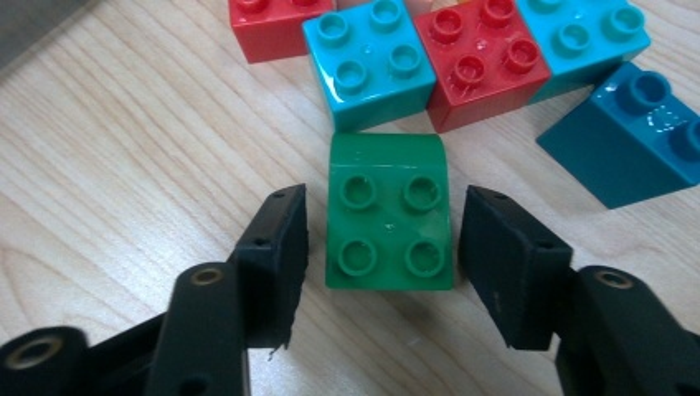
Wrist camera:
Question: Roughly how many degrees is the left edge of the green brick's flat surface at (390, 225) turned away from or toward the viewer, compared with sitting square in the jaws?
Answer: 3 degrees away

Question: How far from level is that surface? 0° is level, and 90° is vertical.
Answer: 4 degrees

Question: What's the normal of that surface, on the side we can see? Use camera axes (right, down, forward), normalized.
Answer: x=-0.04, y=-0.18, z=-0.98

